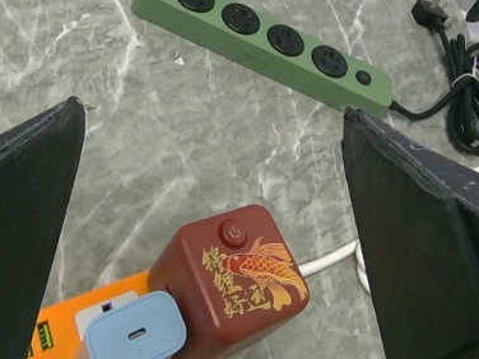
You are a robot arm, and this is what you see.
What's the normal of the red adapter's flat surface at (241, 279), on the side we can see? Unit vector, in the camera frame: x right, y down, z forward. (0.37, -0.47, -0.80)
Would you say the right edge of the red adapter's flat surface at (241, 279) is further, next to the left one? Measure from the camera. Yes
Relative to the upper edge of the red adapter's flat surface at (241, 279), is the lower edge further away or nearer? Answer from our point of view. Nearer
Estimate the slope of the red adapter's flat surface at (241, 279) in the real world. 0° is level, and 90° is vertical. 2°
